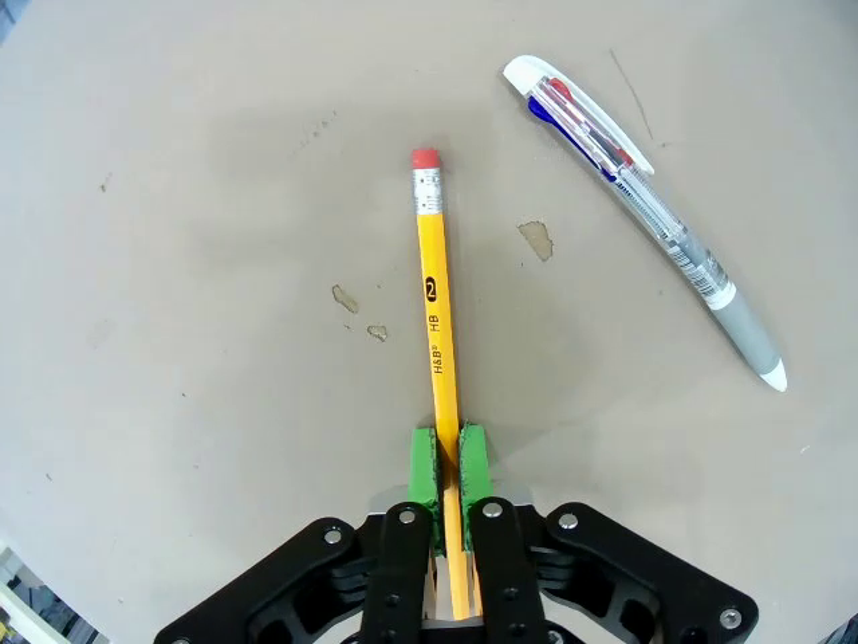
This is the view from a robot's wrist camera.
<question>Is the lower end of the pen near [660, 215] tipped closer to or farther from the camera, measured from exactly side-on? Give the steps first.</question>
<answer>Ends: lower [781, 393]; upper [514, 58]
Axis, upper to lower (right, down, forward): (0.73, 0.66, 0.20)
Result: farther</answer>
